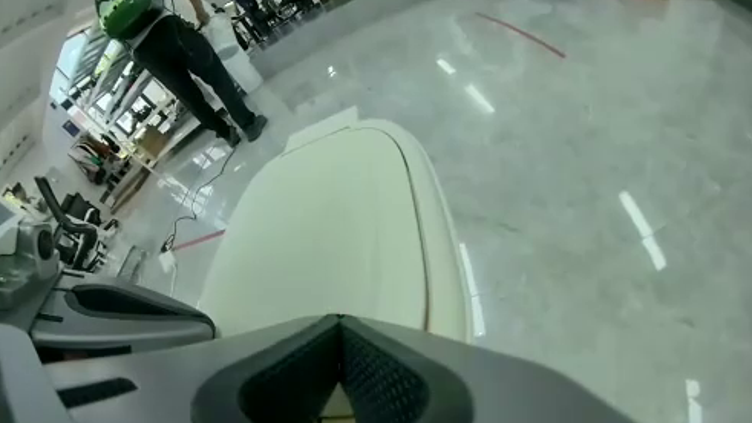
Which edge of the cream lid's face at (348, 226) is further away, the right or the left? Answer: left
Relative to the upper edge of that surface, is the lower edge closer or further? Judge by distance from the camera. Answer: closer
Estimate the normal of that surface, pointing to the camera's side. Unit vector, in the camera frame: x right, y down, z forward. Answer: (-0.35, -0.52, -0.78)
